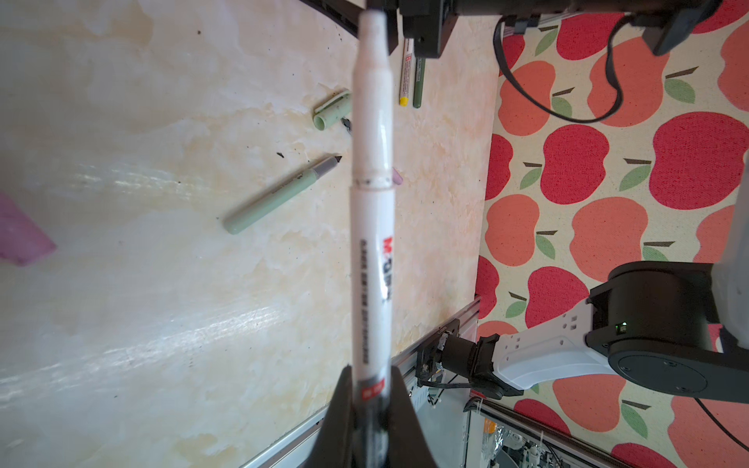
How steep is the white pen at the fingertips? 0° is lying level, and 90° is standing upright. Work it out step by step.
Ends: upper 371,9; lower 371,467
Axis, lower to upper (right, down, forward): x=0.00, y=-0.96, z=-0.28
Up: x=0.81, y=0.11, z=-0.58
Result: 3°
